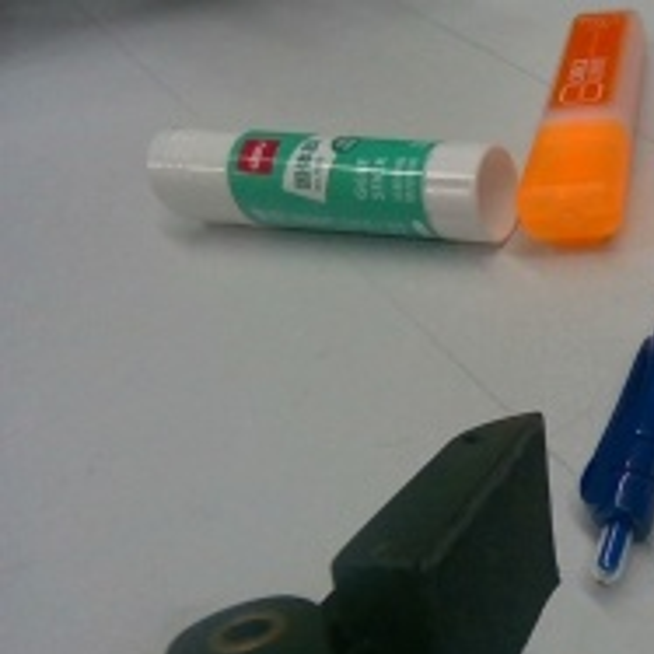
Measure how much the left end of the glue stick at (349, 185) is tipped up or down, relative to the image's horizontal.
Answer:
3° up
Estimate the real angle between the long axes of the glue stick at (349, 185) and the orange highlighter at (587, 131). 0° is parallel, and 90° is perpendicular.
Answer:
80°
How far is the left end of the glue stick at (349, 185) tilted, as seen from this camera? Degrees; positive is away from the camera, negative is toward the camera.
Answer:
36
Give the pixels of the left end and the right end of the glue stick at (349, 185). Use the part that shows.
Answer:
(148, 173) and (516, 194)
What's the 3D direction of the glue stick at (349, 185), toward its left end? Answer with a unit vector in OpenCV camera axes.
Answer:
[-0.80, -0.06, 0.60]
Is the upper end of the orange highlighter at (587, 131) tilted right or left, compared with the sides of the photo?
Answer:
Right
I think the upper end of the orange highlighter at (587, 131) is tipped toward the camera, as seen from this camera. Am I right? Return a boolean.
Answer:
False
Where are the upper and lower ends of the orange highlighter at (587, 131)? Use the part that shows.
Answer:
(611, 4) and (566, 247)
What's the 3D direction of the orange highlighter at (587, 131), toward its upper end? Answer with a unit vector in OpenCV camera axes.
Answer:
[0.29, -0.72, 0.63]
